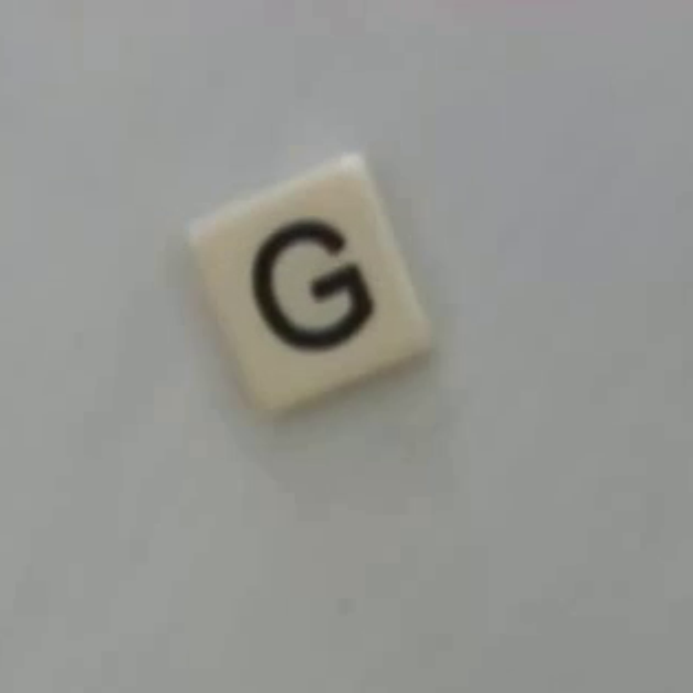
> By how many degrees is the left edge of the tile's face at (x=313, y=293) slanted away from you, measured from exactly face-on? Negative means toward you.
12
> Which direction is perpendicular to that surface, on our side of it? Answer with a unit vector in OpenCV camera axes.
x=-0.19, y=0.07, z=-0.98
